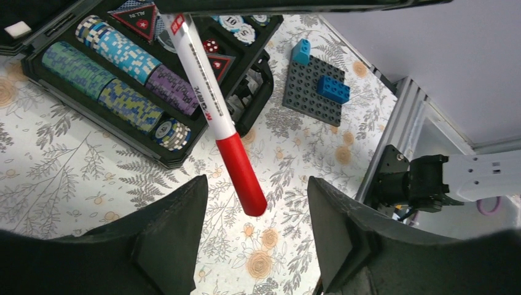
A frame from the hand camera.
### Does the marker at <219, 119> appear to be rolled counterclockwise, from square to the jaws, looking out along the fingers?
yes

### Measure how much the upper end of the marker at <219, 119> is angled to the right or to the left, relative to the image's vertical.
22 degrees left

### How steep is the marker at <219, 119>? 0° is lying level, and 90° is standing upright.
19 degrees

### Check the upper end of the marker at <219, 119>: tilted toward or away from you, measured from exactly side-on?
toward

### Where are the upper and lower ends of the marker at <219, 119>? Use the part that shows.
<174, 10> and <259, 216>

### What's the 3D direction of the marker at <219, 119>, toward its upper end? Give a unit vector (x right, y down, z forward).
x=-0.34, y=-0.90, z=-0.29

